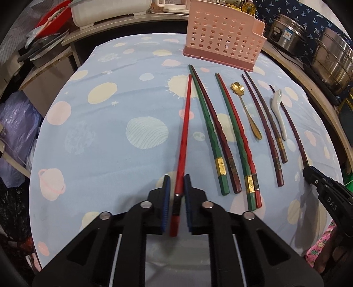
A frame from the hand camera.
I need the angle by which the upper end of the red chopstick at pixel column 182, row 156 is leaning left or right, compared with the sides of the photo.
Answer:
right by 6°
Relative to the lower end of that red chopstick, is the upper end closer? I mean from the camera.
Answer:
nope
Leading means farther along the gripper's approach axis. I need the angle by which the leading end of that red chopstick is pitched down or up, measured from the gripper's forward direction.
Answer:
up by 43°
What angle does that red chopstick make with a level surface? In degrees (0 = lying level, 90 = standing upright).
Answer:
1°
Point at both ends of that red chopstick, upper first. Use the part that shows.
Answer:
column 190, row 74 and column 172, row 237
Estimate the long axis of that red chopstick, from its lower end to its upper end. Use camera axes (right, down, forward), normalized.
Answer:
[0.12, -0.85, 0.52]
